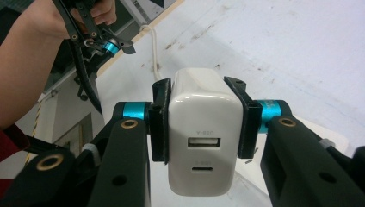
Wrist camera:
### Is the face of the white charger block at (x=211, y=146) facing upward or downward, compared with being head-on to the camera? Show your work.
Normal (right, down, forward): x=0.01, y=0.32, z=-0.95
Result: downward

